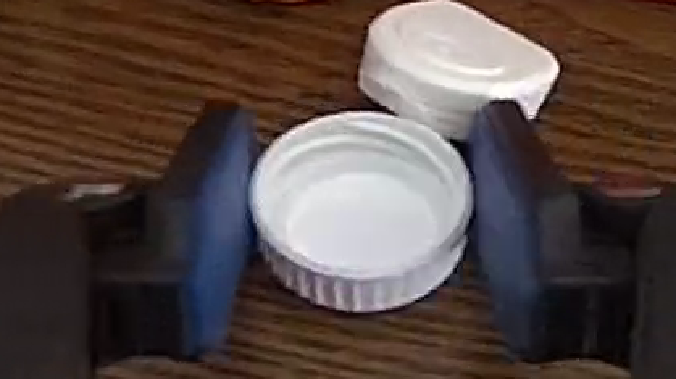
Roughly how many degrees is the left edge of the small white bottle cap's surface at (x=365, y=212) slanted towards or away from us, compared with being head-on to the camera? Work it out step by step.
Normal (right, down, forward): [0.12, 0.08, -0.99]
Result: 8 degrees towards us

